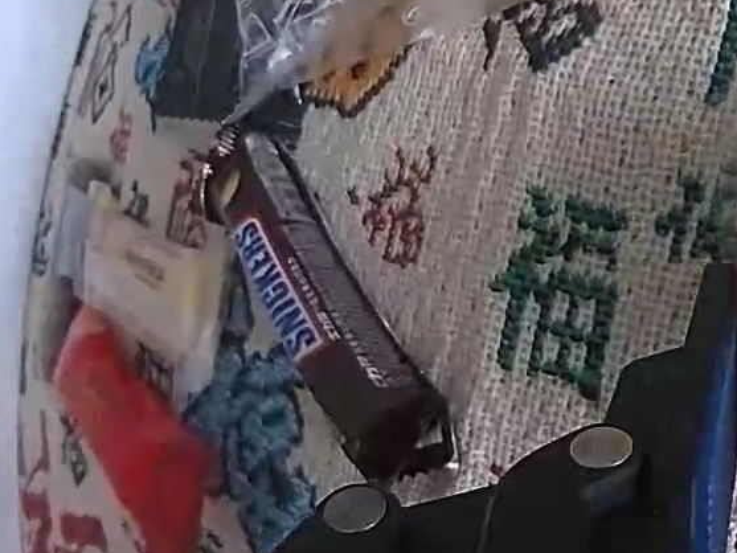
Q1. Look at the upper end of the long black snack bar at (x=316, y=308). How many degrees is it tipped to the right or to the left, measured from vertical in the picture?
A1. 30 deg left.

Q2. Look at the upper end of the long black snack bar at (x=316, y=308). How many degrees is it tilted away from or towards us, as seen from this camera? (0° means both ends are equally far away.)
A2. 39 deg away.

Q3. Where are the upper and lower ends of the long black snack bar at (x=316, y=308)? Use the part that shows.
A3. (x=226, y=128) and (x=424, y=477)

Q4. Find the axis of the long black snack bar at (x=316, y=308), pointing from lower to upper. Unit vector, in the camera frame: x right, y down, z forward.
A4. x=-0.44, y=-0.67, z=0.60

